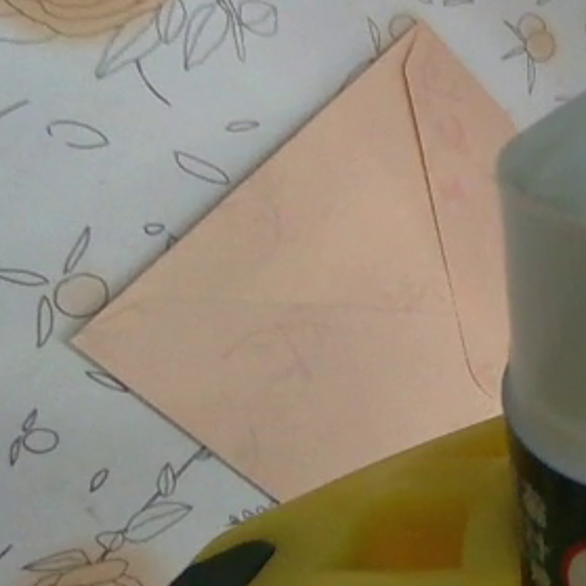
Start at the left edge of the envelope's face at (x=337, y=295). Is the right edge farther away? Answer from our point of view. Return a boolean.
True

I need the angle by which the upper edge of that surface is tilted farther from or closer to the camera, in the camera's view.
2 degrees farther.

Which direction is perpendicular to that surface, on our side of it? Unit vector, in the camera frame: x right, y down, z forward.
(0.25, -0.03, -0.97)

